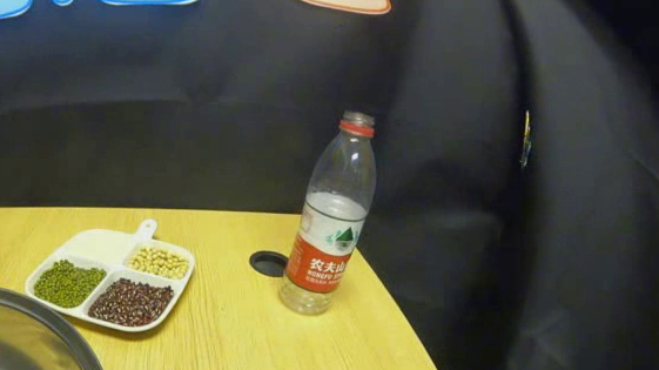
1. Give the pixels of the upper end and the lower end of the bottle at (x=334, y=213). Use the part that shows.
(x=361, y=113) and (x=295, y=311)
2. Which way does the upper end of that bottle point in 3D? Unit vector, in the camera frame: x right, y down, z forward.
[0.28, -0.95, -0.12]
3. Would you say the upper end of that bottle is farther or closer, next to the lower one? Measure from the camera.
closer
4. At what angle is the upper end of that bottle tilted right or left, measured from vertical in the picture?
right by 18°
